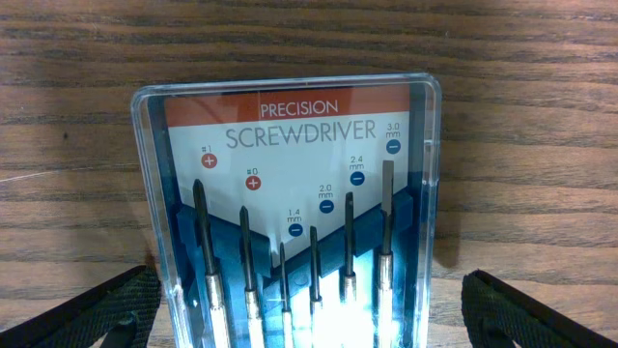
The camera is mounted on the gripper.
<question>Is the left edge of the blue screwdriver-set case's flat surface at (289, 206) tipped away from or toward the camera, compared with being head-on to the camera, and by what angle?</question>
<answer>toward the camera by 2°</answer>
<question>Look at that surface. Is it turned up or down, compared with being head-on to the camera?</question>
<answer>down</answer>
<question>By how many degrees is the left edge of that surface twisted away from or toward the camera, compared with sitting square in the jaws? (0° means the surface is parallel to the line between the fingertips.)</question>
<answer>toward the camera by 6°</answer>
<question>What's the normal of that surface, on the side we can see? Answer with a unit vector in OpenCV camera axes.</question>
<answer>[0.09, 0.20, -0.98]</answer>
